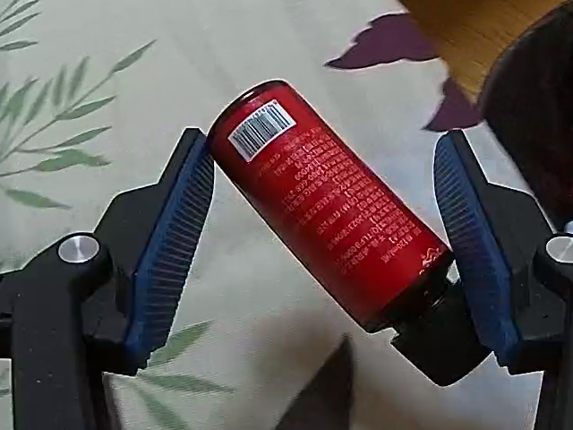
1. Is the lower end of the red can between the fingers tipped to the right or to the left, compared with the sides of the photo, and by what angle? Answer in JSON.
{"direction": "right", "degrees": 40}
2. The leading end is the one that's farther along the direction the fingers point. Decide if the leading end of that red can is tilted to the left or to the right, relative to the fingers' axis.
Left.
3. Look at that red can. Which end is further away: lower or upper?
Upper.
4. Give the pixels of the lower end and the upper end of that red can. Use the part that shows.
[421, 316] and [239, 97]
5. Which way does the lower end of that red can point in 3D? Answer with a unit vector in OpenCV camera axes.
[0.60, 0.78, -0.18]
